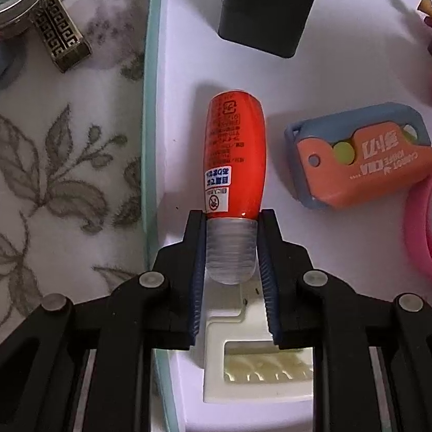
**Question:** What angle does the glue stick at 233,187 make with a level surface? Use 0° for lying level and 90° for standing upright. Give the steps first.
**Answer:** Ends: upper 235,90; lower 229,284
Axis, lower to upper (right, down, forward): (0.04, -1.00, 0.05)
Up: (0.03, -0.04, -1.00)
Result: 0 deg.

